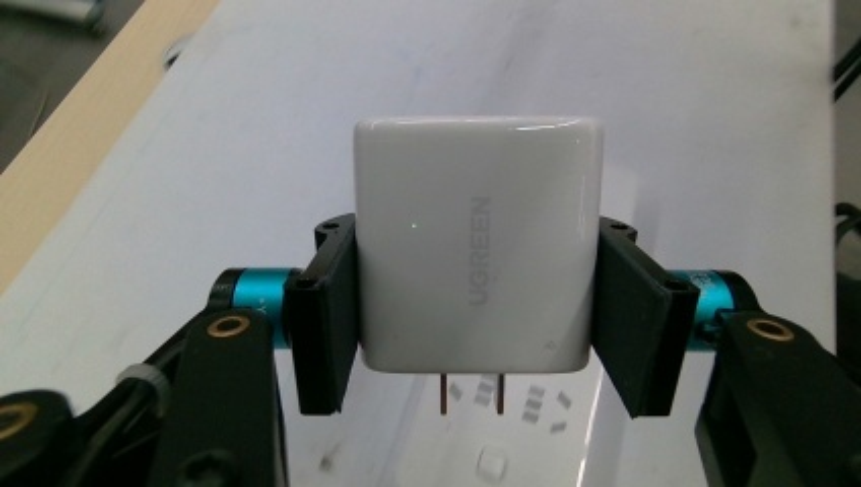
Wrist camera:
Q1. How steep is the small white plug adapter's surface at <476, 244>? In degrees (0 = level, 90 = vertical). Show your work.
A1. Normal (right, down, forward): x=-0.04, y=0.15, z=-0.99
Up: x=-0.04, y=-0.40, z=-0.92
Result: 32 degrees.

